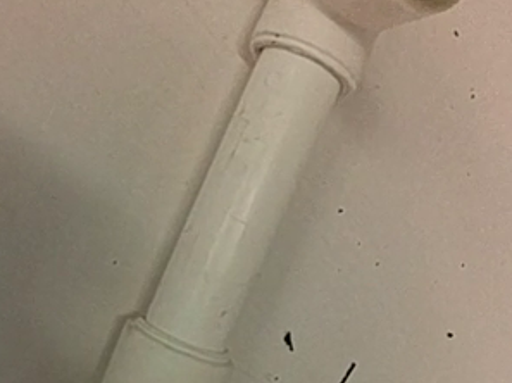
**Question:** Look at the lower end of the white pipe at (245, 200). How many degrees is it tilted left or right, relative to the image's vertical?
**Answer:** 22° left.

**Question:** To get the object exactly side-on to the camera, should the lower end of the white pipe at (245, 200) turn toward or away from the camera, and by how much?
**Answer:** Turn it 4° away from the camera.

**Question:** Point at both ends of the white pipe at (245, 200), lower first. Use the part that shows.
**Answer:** (187, 343) and (303, 57)

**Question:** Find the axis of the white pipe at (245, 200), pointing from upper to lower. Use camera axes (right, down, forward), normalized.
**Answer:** (-0.38, 0.92, -0.09)

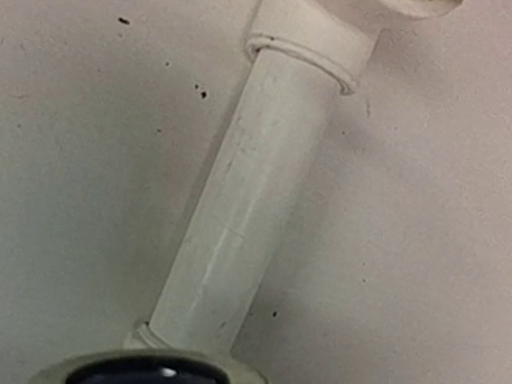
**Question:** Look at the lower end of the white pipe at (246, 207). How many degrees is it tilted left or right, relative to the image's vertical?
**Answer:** 22° left.

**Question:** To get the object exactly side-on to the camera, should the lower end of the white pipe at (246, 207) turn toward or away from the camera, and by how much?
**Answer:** Turn it 3° toward the camera.

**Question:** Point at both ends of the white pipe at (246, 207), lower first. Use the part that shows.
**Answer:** (186, 352) and (304, 61)

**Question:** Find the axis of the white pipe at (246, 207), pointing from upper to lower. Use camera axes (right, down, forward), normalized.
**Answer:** (-0.38, 0.93, 0.02)

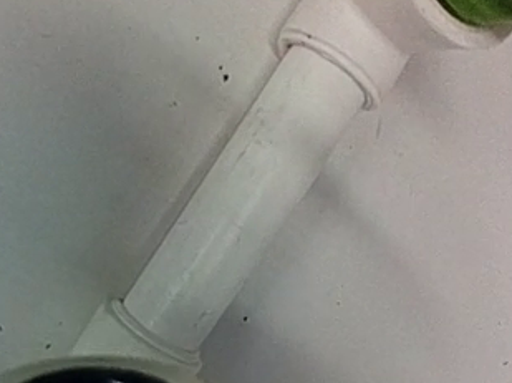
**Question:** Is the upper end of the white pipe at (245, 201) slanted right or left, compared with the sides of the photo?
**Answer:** Right.

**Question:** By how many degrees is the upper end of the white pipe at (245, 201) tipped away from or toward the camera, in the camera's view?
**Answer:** 1° away.

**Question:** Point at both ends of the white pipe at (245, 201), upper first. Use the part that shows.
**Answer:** (335, 65) and (153, 334)

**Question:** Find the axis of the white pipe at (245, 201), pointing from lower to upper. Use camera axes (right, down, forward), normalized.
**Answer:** (0.56, -0.83, 0.04)

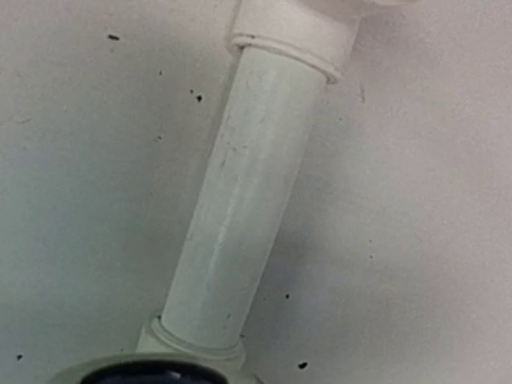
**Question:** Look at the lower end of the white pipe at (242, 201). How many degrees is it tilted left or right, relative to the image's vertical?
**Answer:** 17° left.

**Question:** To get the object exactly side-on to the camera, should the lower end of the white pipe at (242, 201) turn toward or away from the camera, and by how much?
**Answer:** Turn it 7° toward the camera.

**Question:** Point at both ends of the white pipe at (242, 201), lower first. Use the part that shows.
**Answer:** (196, 345) and (285, 55)

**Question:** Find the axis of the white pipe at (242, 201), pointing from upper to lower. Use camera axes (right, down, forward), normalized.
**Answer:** (-0.30, 0.95, 0.08)

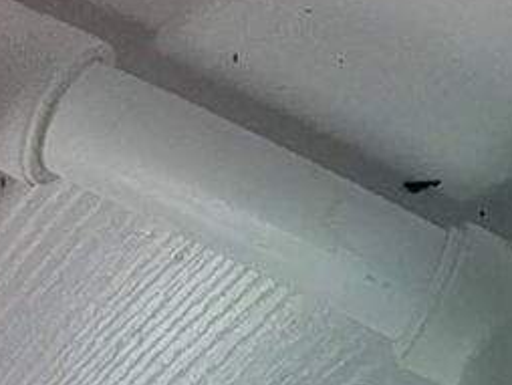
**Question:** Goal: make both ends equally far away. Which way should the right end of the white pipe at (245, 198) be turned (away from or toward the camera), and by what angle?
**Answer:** Turn it 8° away from the camera.

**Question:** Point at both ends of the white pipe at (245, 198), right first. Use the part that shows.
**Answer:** (429, 294) and (58, 103)

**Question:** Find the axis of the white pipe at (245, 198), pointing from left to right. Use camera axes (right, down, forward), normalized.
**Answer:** (0.88, 0.46, -0.11)

